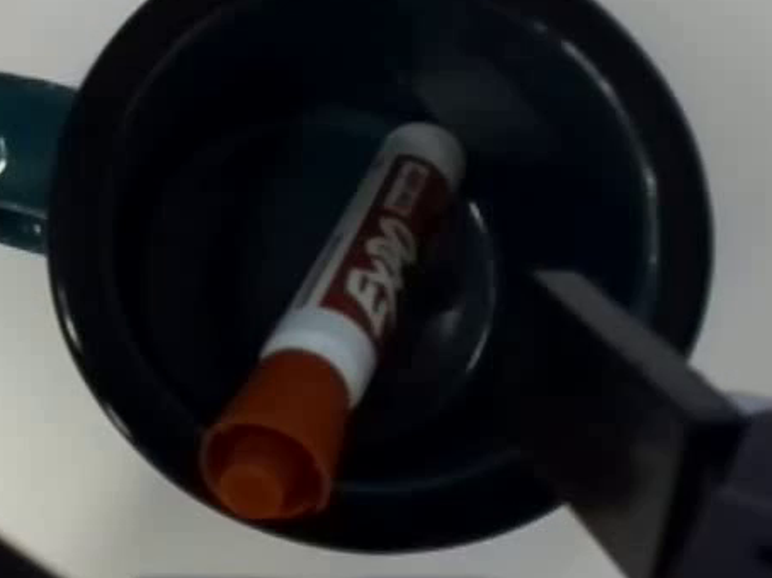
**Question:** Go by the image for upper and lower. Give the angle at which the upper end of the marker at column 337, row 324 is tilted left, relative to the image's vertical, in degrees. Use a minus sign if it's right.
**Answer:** -26

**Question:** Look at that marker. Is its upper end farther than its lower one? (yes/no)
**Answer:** Yes

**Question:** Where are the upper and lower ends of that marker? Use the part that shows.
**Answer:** column 434, row 125 and column 242, row 522

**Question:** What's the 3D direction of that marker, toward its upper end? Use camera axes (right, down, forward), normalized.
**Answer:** [0.27, -0.61, 0.75]

